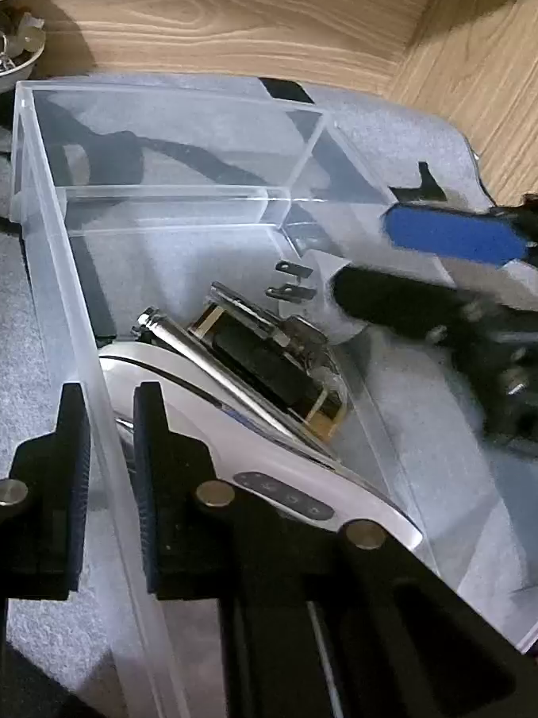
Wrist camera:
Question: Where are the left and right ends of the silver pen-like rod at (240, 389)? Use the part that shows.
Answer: (144, 311) and (335, 466)

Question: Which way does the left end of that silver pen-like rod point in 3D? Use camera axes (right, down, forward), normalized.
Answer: (-0.78, -0.62, -0.04)

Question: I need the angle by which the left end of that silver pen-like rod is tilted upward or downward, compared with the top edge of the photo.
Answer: Upward by 39°.

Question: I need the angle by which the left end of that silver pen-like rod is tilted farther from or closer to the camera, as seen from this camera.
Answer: Closer to the camera by 2°.

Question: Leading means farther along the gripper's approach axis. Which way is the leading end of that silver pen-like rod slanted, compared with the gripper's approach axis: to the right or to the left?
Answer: To the left.

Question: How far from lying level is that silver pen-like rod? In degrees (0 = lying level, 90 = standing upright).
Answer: 1°.

